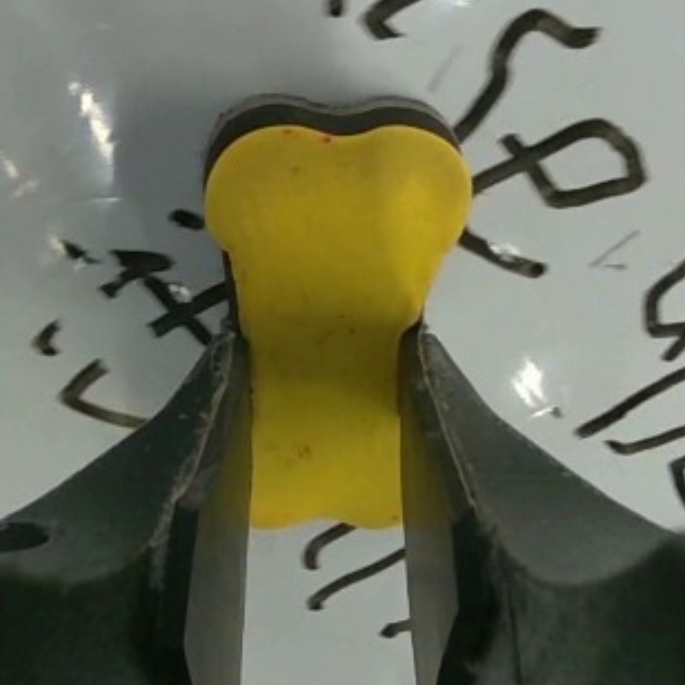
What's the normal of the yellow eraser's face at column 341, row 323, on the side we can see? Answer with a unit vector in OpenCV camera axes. x=0.04, y=0.51, z=-0.86
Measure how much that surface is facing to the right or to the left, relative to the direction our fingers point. Right by 3 degrees
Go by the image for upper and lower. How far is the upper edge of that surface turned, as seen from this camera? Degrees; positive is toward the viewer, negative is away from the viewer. 30
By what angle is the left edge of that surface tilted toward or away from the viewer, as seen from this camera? Toward by 3 degrees
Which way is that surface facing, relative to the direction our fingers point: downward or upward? Up
